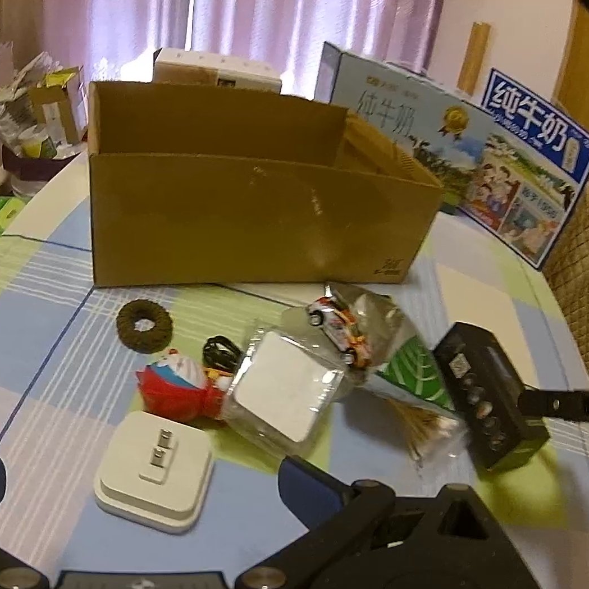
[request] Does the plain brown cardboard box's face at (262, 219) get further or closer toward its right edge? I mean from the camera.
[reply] Further.
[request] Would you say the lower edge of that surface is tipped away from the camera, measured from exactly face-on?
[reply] Yes.
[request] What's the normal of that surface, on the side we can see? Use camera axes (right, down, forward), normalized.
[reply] x=0.34, y=0.70, z=-0.63
